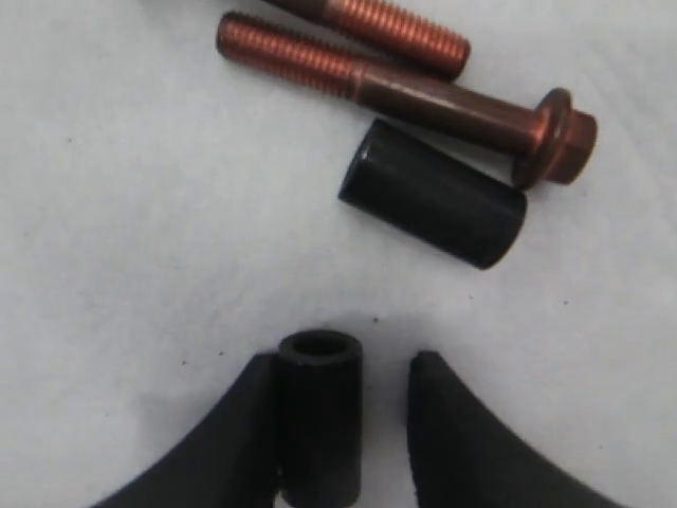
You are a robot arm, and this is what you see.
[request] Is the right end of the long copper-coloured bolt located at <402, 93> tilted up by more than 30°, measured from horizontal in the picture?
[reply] No
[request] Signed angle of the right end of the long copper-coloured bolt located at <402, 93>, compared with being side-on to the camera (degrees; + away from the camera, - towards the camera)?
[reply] 2
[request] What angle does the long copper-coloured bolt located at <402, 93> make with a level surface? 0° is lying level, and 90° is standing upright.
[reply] 5°
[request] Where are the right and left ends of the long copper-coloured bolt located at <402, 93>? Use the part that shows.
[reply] <588, 157> and <218, 28>
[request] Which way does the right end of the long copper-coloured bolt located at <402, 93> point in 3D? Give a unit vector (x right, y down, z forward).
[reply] (0.95, 0.32, 0.02)
